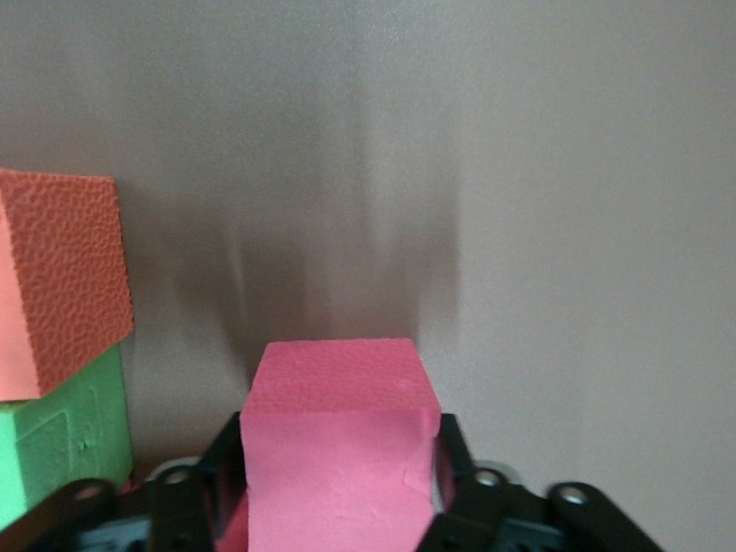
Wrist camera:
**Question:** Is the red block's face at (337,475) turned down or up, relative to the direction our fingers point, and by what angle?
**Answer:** 9 deg down.

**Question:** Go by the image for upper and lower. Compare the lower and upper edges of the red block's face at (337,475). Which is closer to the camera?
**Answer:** Upper.

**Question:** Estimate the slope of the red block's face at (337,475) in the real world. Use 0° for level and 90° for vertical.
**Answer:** 2 deg.

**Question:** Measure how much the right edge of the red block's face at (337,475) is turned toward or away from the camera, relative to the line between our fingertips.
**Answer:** 6 deg away.

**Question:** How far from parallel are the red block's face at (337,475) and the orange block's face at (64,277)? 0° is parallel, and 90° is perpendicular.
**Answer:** 89 deg.

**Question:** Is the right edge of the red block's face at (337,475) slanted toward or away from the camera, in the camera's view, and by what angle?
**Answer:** 3 deg away.

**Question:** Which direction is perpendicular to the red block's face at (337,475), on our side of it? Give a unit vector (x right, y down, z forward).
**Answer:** x=0.09, y=0.23, z=-0.97

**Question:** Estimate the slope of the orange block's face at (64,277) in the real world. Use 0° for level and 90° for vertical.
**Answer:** 90 deg.

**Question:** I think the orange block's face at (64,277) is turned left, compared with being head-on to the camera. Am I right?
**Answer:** No.

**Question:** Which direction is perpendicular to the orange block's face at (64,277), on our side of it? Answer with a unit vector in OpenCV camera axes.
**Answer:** x=1.00, y=-0.04, z=0.06

